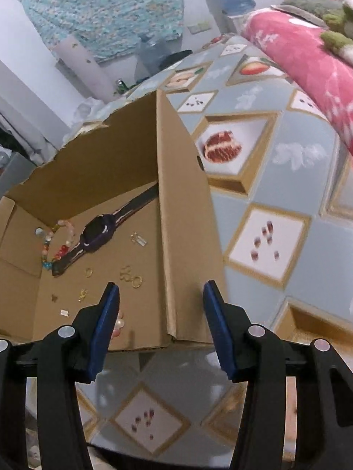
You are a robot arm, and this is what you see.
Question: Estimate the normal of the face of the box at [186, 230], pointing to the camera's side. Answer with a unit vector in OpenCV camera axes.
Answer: [0.89, -0.28, -0.37]

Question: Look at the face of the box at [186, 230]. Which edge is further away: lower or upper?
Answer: Upper.

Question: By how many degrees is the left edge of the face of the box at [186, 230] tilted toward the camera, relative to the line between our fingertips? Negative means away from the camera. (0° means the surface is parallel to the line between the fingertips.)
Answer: 59

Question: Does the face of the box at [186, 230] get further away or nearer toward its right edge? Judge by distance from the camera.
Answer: Further away.

